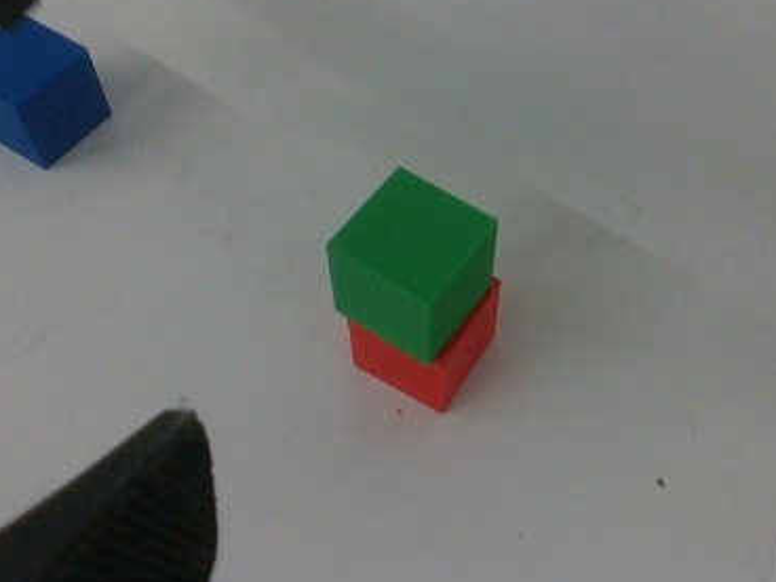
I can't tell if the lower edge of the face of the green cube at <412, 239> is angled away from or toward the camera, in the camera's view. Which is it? Toward.
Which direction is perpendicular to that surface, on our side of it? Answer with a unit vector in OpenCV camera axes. (-0.01, -0.46, -0.89)
